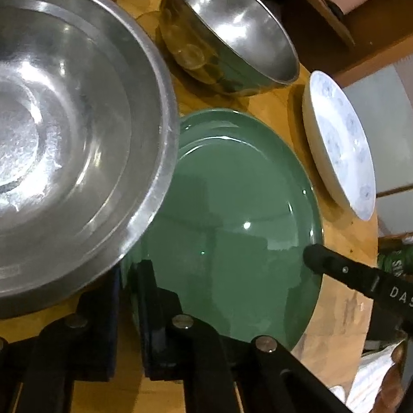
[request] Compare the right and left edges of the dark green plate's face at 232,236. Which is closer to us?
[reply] left
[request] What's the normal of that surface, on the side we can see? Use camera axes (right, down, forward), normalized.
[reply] (0.60, -0.17, -0.78)
